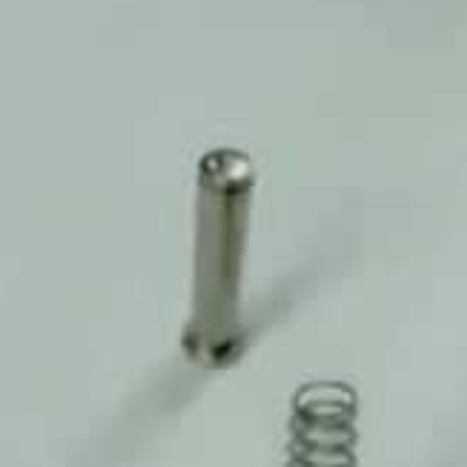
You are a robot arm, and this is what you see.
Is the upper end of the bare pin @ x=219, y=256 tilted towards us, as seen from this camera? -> yes
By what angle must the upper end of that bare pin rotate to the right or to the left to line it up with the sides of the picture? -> turn it to the left by 5 deg
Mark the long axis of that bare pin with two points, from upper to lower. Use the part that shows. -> x=230, y=147 and x=211, y=365
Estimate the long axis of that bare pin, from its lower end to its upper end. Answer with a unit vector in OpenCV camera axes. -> (0.08, -0.74, -0.66)
